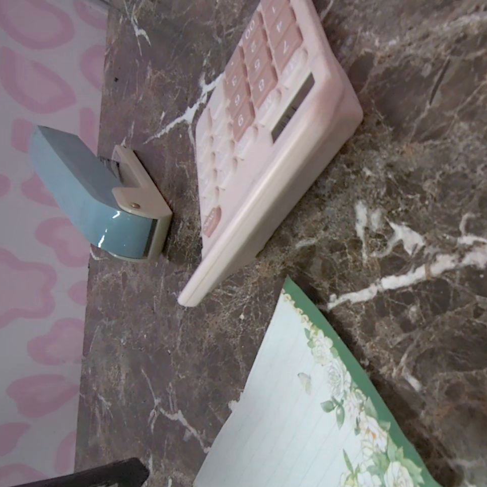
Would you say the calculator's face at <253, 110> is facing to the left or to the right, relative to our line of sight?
Left.
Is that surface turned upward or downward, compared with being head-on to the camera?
Up.
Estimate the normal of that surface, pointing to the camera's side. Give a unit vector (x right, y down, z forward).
x=-0.89, y=-0.24, z=-0.39
